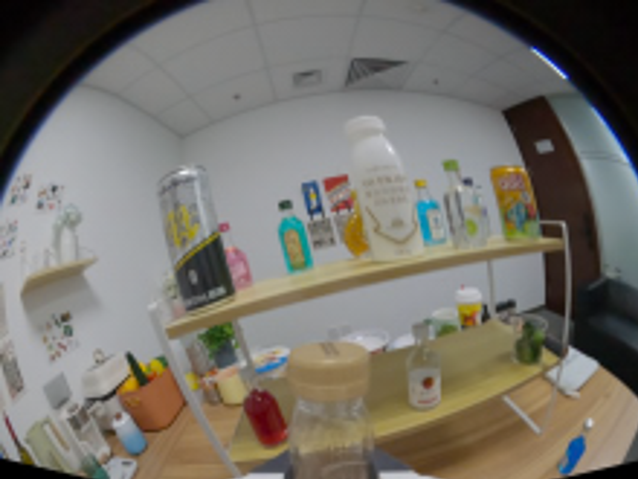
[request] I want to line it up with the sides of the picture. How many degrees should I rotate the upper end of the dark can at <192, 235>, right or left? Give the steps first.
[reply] Ends: upper <180, 168>; lower <211, 304>
Result: Turn it 13° right.
